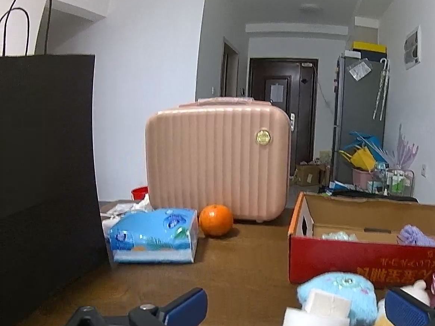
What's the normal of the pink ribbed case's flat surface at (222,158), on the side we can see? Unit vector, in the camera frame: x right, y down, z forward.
(-0.27, 0.13, -0.95)
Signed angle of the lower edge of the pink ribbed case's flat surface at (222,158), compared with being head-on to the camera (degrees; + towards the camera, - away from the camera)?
-7
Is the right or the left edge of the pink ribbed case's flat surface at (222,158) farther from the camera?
left
